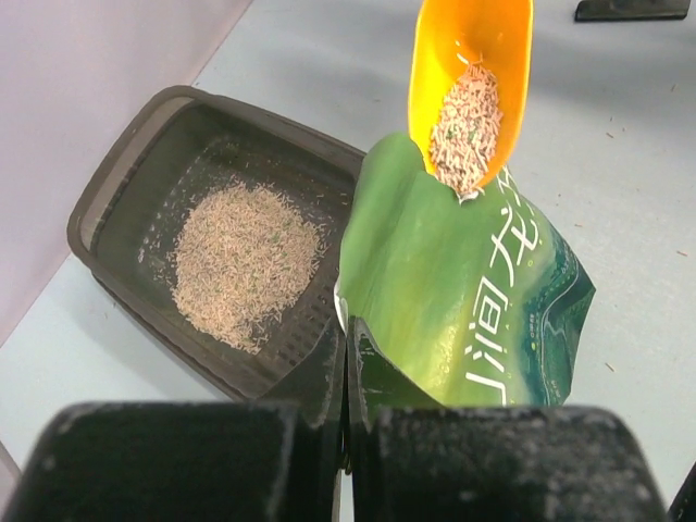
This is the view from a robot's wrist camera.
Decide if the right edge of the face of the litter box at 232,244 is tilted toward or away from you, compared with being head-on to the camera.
Toward.
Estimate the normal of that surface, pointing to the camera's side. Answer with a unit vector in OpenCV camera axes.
x=-0.27, y=-0.22, z=-0.94
